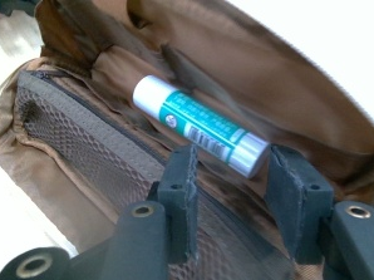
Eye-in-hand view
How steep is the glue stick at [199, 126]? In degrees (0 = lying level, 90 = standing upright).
6°
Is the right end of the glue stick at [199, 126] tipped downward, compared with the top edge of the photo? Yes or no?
Yes
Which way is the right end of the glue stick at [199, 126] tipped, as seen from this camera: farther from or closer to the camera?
Closer to the camera
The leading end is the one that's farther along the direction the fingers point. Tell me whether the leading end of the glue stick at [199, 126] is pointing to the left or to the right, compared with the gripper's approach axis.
To the left
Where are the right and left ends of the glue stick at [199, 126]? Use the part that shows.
[260, 165] and [136, 85]
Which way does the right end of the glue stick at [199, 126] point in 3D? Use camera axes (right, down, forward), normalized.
[0.70, 0.49, -0.53]
